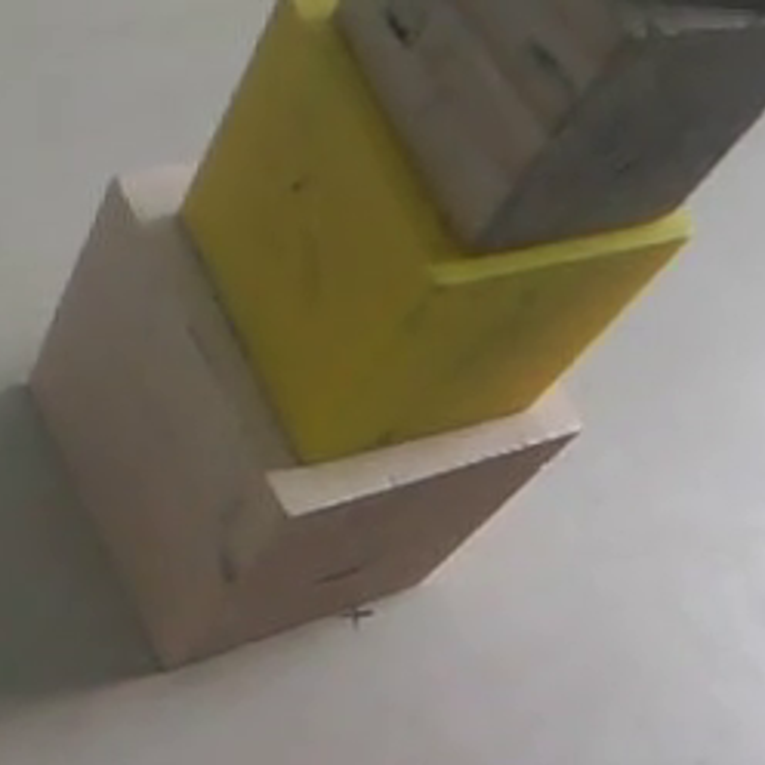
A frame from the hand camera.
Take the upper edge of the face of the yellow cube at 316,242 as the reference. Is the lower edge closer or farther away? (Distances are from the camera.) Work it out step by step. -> Normal (right, down, forward): [-0.78, 0.18, -0.60]
Result: Farther away.
